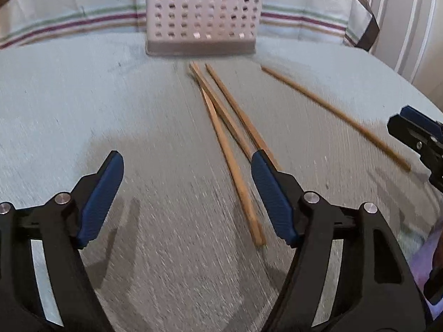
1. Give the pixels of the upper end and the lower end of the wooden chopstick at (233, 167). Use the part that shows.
(202, 87) and (261, 246)
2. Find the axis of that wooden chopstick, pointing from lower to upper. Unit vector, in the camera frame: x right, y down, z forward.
(-0.27, -0.79, 0.56)
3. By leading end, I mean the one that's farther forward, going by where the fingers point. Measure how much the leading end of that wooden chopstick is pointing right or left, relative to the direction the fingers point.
9 degrees left.
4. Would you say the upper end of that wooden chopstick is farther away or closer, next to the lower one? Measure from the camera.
Farther away.
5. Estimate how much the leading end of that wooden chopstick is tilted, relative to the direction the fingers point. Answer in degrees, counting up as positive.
20
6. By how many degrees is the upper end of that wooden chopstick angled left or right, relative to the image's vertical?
21 degrees left.
